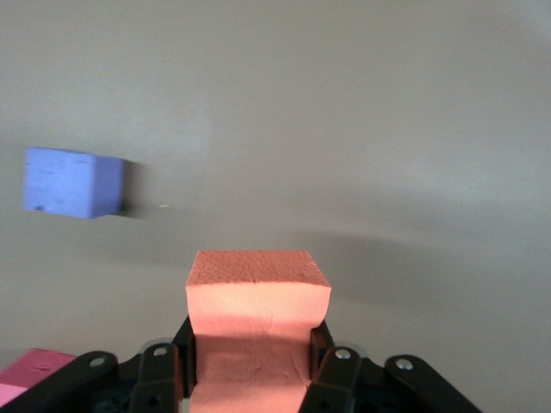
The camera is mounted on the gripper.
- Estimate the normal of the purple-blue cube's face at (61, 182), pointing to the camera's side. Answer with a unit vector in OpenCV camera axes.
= [-0.01, 0.14, -0.99]
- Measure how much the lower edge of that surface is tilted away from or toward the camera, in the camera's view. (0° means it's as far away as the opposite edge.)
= 5 degrees away.
